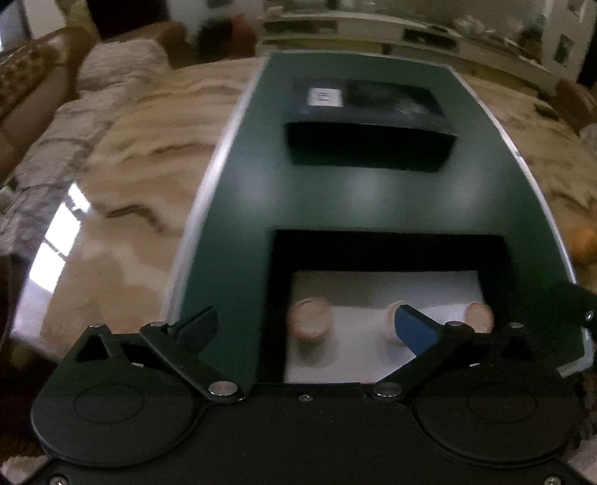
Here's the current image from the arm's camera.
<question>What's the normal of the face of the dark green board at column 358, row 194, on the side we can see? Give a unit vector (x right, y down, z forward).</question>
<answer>(-0.04, -0.53, -0.85)</answer>
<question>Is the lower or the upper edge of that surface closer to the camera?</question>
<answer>The lower edge.</answer>
